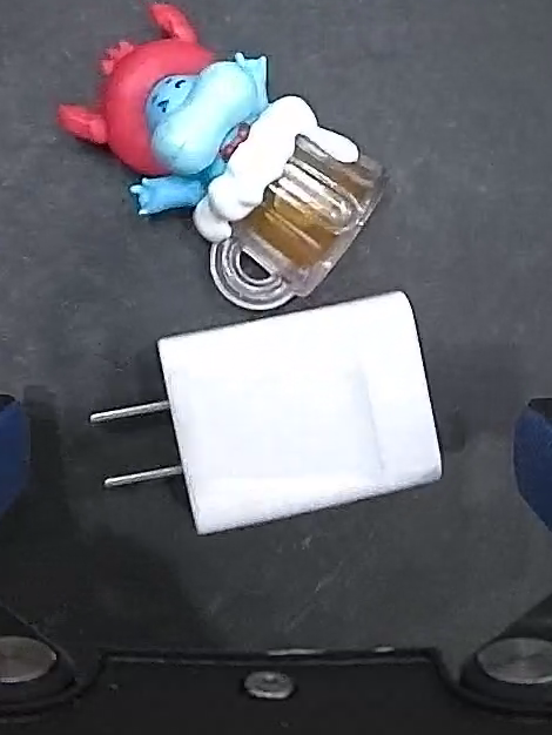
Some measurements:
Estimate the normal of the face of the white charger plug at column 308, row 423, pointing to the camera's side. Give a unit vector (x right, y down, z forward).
x=0.09, y=0.03, z=-1.00
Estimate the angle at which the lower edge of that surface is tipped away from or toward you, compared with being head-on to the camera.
5 degrees away
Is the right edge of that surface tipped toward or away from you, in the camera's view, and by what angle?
7 degrees away
